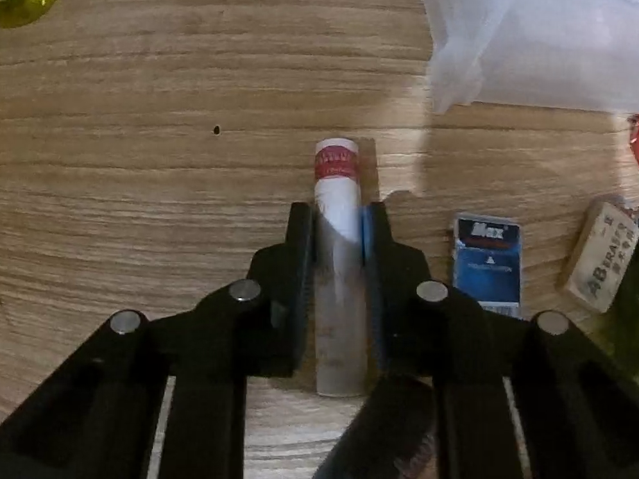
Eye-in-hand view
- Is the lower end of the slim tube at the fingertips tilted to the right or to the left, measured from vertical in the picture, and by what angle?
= right by 1 deg
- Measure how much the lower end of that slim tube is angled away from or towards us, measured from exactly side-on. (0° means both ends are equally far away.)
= towards by 12 deg
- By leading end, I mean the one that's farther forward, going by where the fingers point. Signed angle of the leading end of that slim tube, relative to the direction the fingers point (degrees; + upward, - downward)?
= 42
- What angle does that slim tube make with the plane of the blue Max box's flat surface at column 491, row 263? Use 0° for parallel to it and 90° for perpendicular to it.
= 0 deg
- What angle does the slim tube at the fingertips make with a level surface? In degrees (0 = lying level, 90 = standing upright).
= 0 deg
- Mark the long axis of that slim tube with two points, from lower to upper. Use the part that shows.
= column 341, row 396 and column 338, row 138
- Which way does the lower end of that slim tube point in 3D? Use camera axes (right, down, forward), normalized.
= (-0.01, 0.97, -0.26)
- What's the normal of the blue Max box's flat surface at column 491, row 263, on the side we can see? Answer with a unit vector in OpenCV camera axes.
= (0.10, -0.26, -0.96)
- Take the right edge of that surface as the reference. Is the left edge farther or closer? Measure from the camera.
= closer
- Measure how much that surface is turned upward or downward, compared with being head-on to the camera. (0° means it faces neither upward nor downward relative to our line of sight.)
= up by 15 deg
